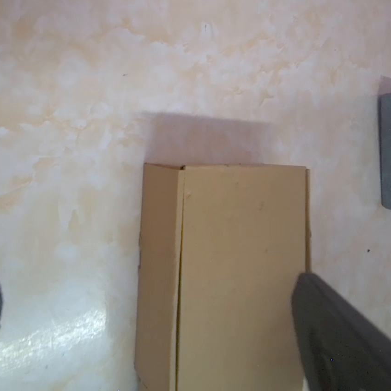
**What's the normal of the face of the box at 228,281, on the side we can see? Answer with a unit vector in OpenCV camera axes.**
x=0.63, y=0.15, z=-0.76

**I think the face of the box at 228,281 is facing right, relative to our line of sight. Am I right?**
Yes

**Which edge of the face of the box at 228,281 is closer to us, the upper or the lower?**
Upper

